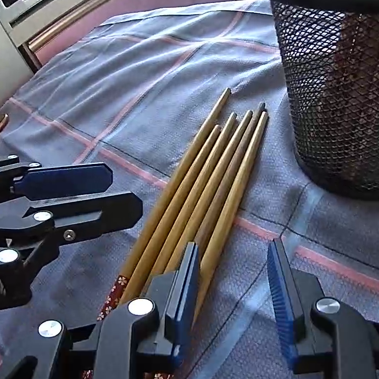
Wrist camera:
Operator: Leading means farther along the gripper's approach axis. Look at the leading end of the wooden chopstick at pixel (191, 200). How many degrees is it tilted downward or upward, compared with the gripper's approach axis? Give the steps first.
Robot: Ends: upper (236, 114); lower (148, 287)
Axis, lower to upper (right, down, forward): [0.42, -0.78, 0.46]
Fingers: [0.13, -0.30, 0.95]
Result: Up by 39°
